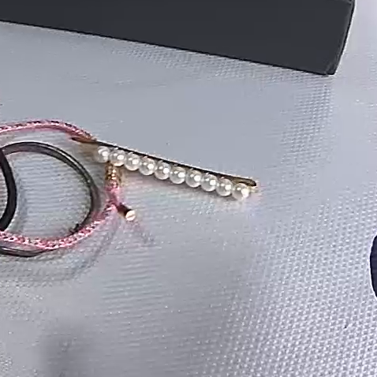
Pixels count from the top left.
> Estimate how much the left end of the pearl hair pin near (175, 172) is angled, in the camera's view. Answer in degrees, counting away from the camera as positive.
4
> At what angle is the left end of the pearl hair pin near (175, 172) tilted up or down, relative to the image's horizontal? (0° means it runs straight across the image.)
up by 15 deg
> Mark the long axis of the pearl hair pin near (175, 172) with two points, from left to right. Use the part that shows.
(95, 150) and (256, 193)
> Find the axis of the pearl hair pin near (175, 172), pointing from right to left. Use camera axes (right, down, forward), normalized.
(-0.96, -0.26, 0.03)
